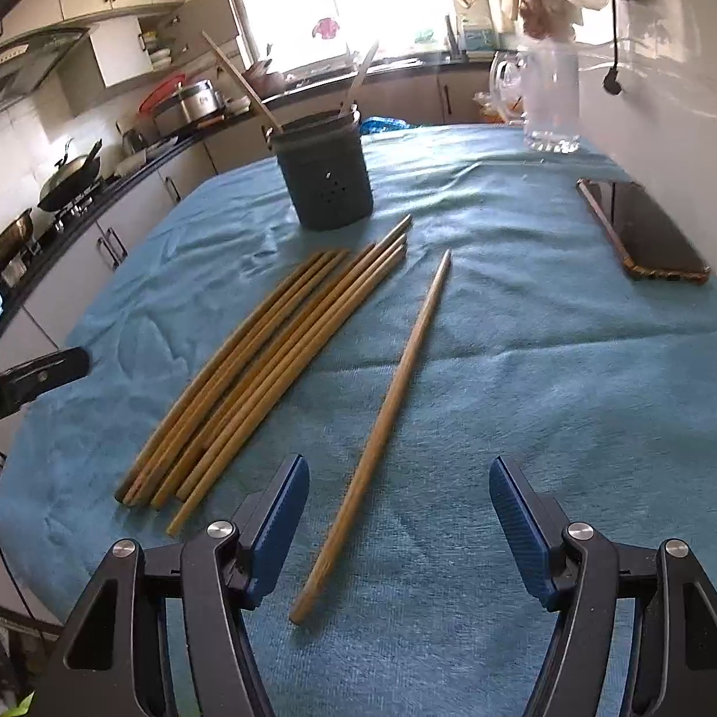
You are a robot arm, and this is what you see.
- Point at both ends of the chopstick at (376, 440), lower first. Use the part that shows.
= (301, 626) and (451, 251)
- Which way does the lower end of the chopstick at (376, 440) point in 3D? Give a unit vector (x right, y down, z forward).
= (-0.38, 0.75, -0.54)
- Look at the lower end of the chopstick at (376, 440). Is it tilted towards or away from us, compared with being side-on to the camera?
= Towards.
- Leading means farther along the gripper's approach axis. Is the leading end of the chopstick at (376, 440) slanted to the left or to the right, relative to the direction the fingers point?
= Right.
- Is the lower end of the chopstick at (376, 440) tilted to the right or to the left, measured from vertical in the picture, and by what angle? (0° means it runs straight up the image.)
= 22° left.
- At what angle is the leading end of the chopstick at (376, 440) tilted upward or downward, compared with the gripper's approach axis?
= 39° up.
